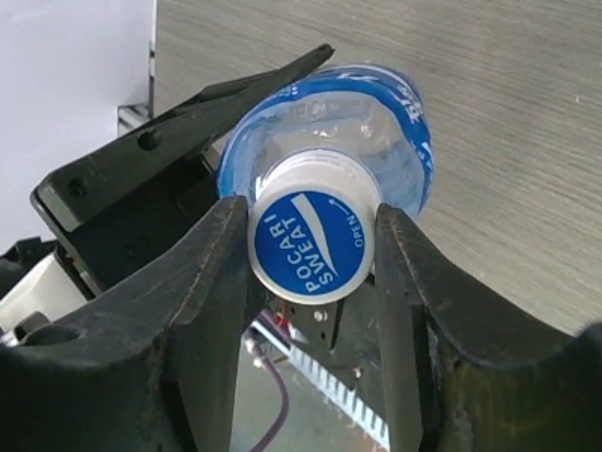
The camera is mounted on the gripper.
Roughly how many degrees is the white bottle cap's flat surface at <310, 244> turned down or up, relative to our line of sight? 21 deg down.
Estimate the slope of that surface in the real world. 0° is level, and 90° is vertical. 46 deg.
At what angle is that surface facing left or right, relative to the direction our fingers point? 3 deg left.
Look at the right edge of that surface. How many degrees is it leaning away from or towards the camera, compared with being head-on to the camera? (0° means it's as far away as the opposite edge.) 4 deg towards.
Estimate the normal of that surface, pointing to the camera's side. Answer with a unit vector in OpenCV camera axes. (-0.08, 0.33, -0.94)
